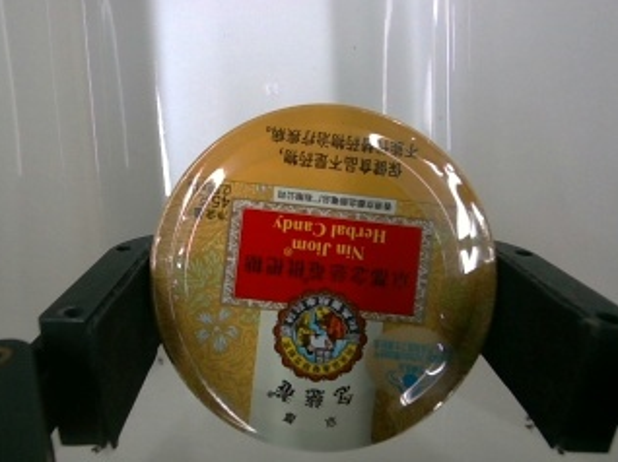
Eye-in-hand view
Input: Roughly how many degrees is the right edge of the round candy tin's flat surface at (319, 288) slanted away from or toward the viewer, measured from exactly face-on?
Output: 6 degrees away
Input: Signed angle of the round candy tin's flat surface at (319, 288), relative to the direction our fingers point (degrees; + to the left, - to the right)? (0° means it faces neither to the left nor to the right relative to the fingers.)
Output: 0
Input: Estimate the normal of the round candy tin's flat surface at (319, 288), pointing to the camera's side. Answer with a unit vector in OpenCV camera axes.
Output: x=0.09, y=0.02, z=-1.00
